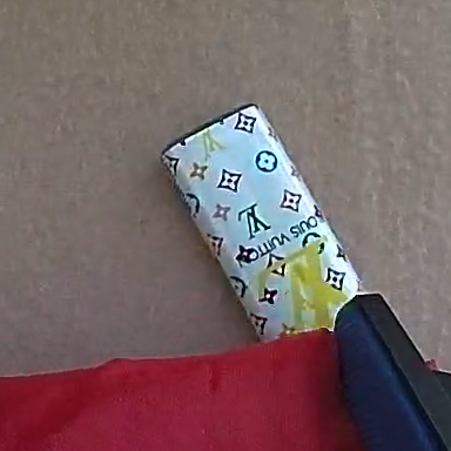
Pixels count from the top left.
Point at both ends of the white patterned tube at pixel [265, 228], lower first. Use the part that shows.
[321, 334] and [207, 123]
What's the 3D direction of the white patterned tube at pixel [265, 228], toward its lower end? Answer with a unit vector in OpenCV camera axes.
[0.46, 0.87, -0.17]
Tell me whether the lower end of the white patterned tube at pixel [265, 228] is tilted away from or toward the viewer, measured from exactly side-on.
toward the viewer
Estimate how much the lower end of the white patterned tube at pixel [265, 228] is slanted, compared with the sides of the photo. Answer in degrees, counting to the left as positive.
-28
